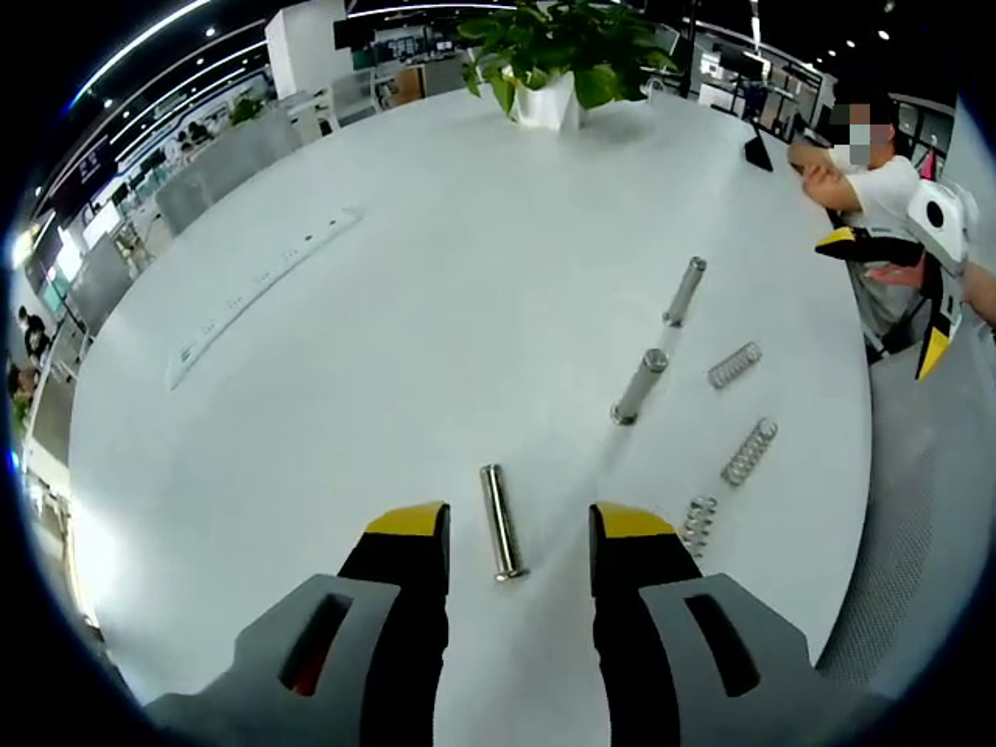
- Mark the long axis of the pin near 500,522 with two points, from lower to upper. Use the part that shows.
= 511,579 and 489,464
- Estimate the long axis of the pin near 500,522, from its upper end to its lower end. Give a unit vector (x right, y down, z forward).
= (0.16, 0.82, -0.54)
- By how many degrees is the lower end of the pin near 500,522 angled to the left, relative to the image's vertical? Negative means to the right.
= -11
